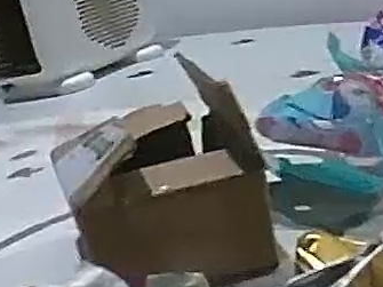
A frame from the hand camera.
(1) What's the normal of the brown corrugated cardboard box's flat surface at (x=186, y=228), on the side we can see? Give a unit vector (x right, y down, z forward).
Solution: x=0.19, y=0.15, z=-0.97
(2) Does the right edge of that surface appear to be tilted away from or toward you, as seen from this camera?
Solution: away
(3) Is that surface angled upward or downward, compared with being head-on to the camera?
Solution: down
